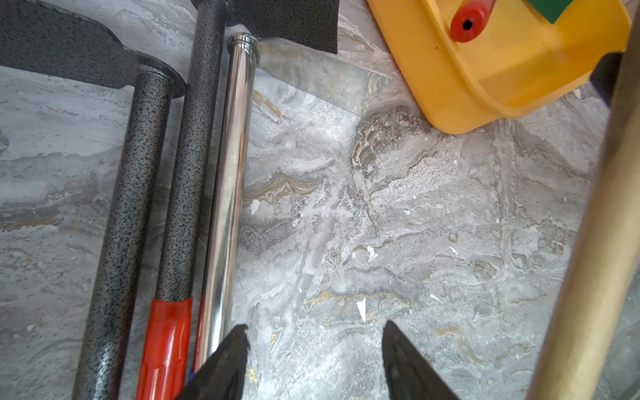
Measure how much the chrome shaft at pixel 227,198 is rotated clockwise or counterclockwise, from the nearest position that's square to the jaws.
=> 4° clockwise
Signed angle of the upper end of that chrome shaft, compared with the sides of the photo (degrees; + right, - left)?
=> 7
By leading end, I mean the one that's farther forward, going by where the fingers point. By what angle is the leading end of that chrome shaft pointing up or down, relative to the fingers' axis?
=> 52° up
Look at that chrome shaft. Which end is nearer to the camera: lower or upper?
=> lower
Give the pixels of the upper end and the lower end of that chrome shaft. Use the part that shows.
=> 246,33 and 207,369
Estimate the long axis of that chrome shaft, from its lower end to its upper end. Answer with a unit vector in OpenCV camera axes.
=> x=0.04, y=-0.98, z=0.21
